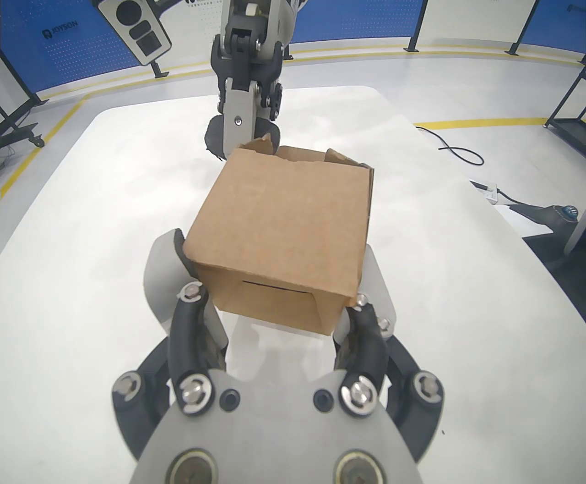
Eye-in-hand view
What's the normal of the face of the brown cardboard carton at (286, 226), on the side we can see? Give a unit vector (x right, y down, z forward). (0.05, -0.55, -0.83)
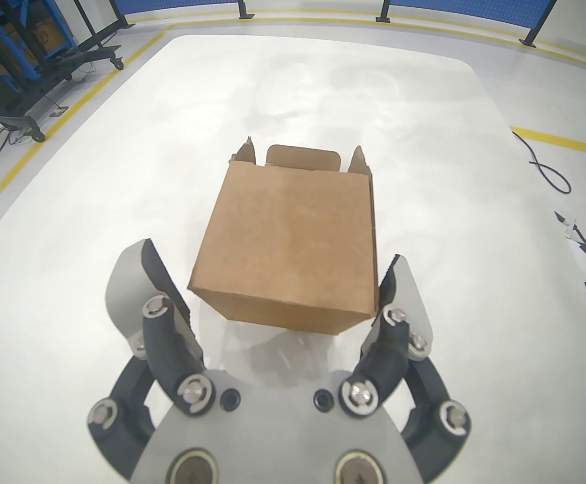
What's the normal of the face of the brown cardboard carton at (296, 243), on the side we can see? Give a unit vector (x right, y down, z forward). (0.01, -0.43, -0.90)
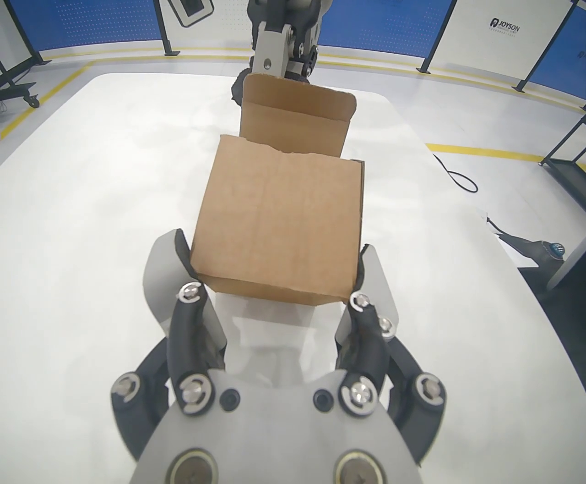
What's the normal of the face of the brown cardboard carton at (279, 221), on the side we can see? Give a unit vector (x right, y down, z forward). (0.11, -0.35, -0.93)
